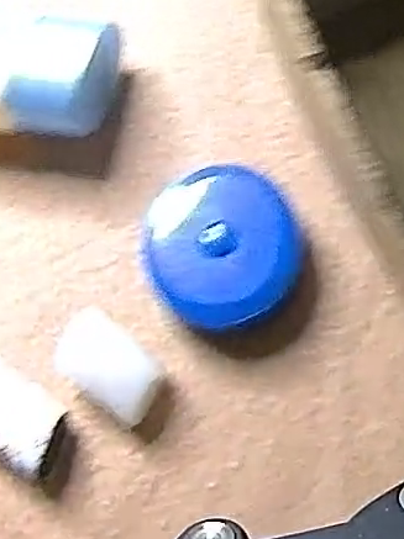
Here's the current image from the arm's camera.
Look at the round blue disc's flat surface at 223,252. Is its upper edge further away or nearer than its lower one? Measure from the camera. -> Further away
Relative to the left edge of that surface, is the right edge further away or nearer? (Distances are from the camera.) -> Nearer
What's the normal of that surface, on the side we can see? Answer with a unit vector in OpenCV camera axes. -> [-0.22, -0.34, -0.91]
